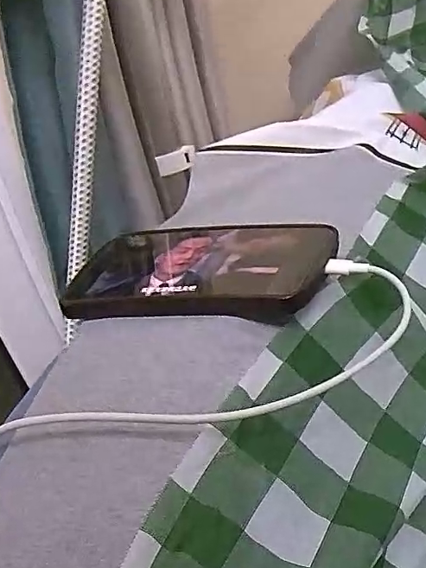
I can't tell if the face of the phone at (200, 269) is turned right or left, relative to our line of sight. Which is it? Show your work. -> Normal (right, down, forward): x=-0.24, y=-0.82, z=-0.52
Result: Left
